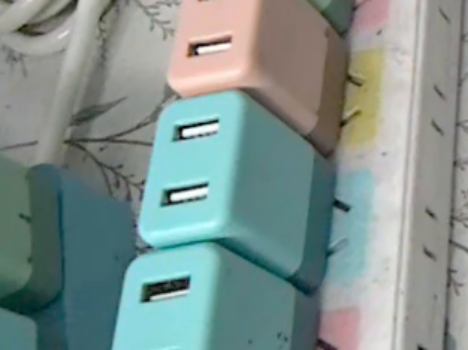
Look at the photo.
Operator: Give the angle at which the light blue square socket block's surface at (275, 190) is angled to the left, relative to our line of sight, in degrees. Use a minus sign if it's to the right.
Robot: -57
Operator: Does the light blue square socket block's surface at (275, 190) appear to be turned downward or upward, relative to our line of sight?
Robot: Up.
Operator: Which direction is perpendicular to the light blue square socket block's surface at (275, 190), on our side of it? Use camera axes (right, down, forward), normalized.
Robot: [0.81, -0.17, -0.56]
